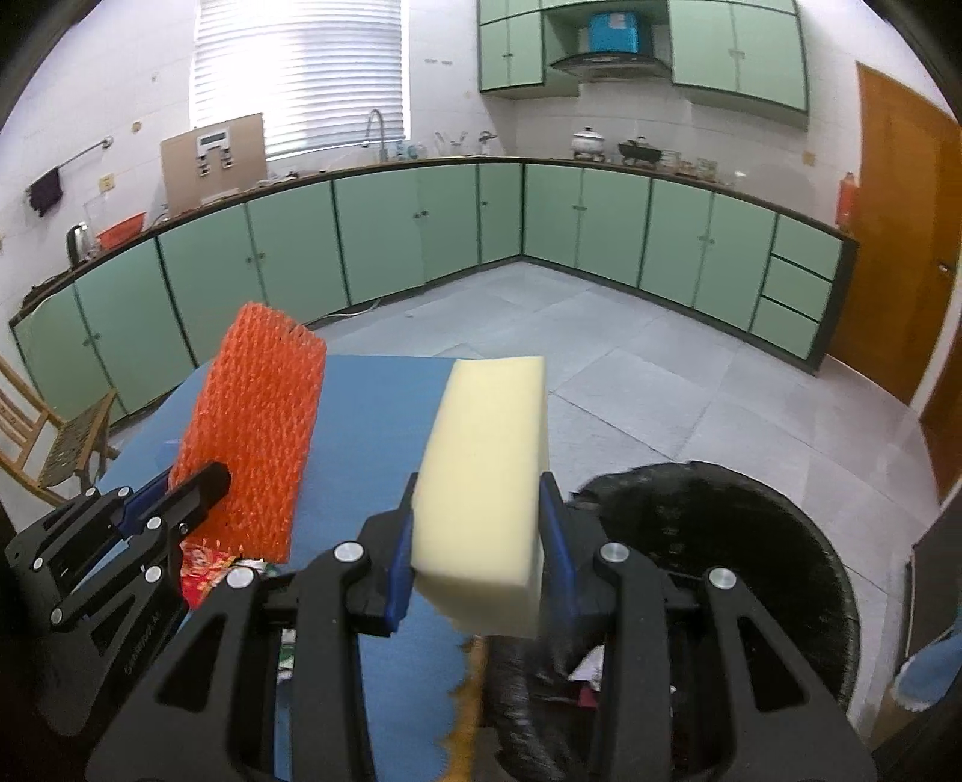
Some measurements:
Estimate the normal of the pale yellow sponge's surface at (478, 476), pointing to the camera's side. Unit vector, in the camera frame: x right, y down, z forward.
(-0.14, -0.74, -0.66)
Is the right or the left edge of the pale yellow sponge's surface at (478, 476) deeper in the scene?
Left.
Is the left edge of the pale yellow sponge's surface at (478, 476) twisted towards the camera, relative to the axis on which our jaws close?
No.
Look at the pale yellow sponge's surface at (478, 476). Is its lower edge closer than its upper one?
Yes.
